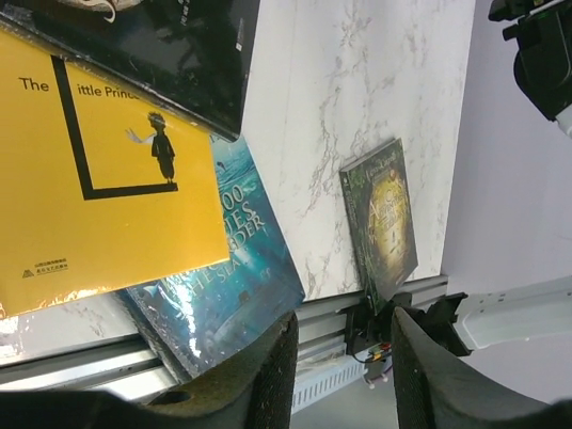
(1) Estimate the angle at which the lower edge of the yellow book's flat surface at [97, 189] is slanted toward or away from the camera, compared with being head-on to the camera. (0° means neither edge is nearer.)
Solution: Toward by 7 deg
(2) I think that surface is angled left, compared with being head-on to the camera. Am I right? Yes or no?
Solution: No
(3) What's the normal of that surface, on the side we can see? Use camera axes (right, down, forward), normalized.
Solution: (0.71, -0.07, -0.70)
